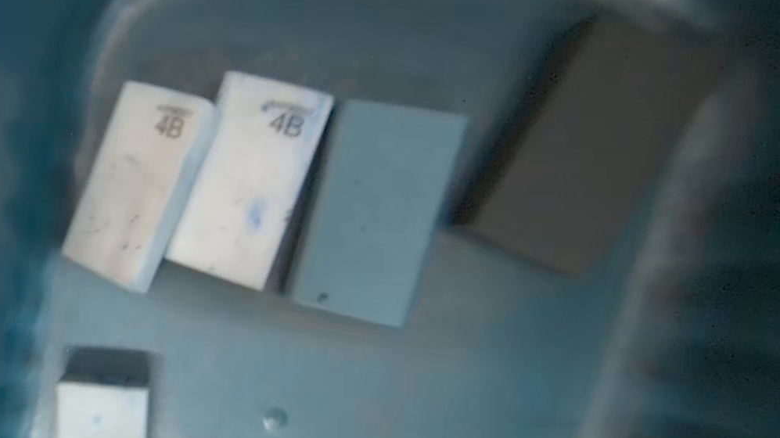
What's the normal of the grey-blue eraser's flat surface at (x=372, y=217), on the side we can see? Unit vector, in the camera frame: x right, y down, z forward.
(0.32, -0.01, -0.95)
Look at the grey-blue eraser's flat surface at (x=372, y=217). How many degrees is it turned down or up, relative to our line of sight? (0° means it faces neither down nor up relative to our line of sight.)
1 degree up
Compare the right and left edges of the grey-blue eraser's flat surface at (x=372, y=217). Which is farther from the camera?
the right edge
